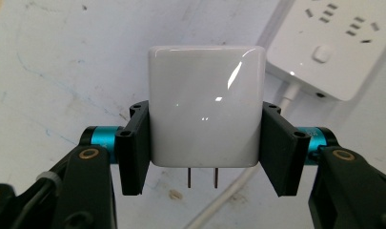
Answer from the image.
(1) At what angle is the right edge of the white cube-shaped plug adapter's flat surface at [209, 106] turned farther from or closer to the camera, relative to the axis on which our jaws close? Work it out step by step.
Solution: Normal (right, down, forward): x=0.05, y=0.17, z=-0.98
Line between the fingertips: x=1.00, y=0.00, z=0.04
Result: Farther from the camera by 1 deg
